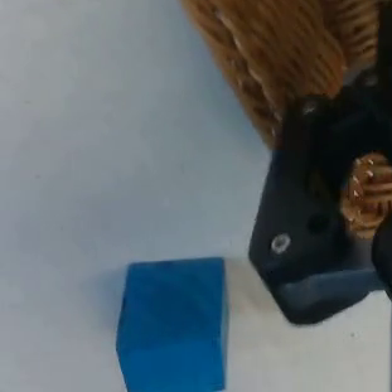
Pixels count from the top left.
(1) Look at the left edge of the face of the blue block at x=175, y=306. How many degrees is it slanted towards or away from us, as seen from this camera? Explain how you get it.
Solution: Normal (right, down, forward): x=-0.09, y=-0.67, z=-0.74
Result: away by 8°
